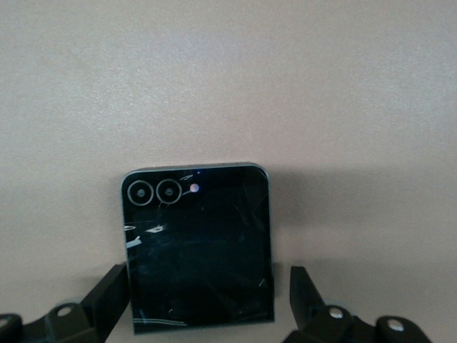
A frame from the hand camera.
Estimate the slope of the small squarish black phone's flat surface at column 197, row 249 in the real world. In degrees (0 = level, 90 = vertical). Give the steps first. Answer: Normal (right, down, forward): (0.09, 0.06, -0.99)
Up: (0.05, 0.09, -0.99)
Result: 3°.
